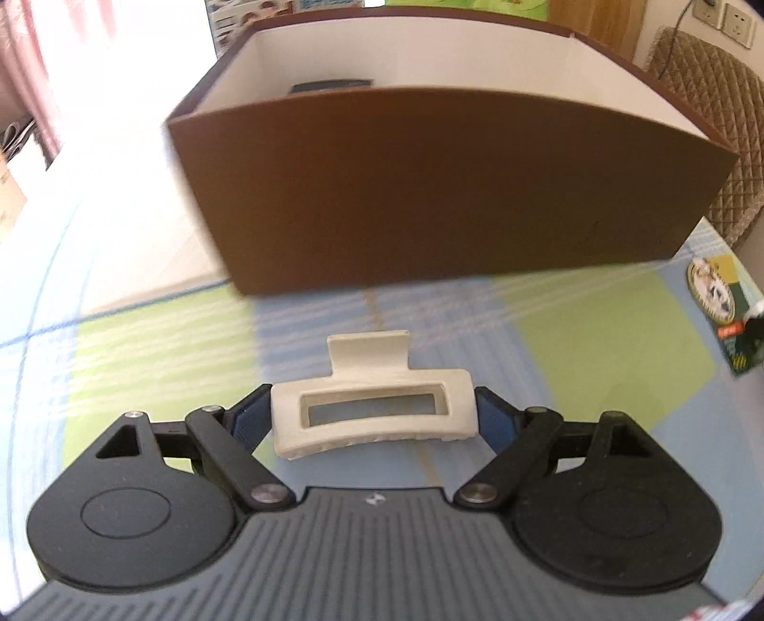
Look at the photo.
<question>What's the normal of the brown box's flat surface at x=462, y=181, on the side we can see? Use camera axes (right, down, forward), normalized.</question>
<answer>x=0.13, y=0.84, z=-0.53</answer>
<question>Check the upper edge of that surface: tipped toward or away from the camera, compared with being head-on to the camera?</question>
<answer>toward</answer>
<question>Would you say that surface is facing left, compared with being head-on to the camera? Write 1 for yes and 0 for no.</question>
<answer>0</answer>
